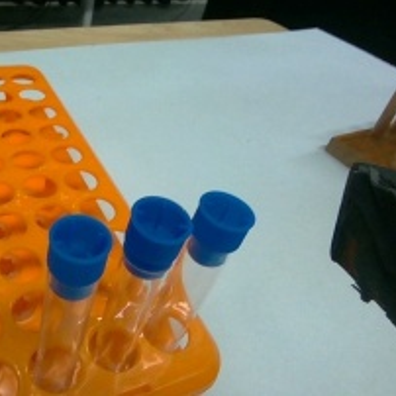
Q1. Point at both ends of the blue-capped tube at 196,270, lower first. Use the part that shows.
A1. 157,347 and 234,196

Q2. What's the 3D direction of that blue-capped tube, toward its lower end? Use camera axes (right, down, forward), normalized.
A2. x=-0.31, y=0.73, z=0.61

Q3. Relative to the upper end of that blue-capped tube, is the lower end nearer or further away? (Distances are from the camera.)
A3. Further away

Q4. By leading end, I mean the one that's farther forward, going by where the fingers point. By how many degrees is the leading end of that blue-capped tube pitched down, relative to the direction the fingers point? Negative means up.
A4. 70

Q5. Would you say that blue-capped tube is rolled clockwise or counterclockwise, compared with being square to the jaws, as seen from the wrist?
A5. Clockwise

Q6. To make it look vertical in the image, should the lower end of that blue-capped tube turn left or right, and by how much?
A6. Turn it 27 degrees right

